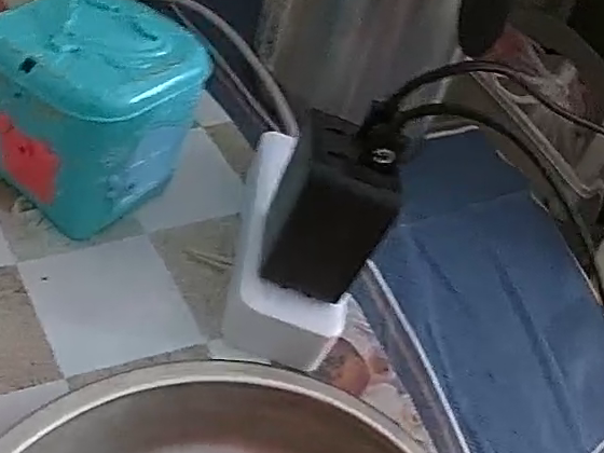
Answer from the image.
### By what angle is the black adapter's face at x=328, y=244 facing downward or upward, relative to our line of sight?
48 degrees down.

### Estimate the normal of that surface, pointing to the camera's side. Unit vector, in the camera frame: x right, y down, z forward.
(-0.06, 0.72, -0.69)

